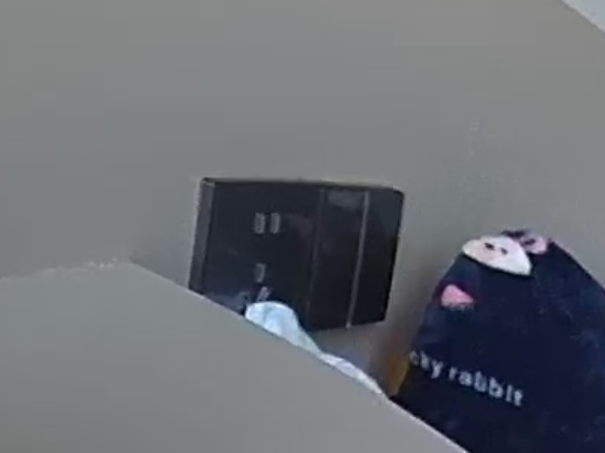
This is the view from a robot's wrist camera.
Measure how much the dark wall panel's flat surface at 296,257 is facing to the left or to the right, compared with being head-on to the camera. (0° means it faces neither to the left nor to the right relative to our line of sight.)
53 degrees to the right
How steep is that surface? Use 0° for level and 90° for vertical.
87 degrees
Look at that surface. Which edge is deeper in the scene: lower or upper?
the lower edge
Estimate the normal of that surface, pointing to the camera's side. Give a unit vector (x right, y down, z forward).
x=0.77, y=0.27, z=-0.58
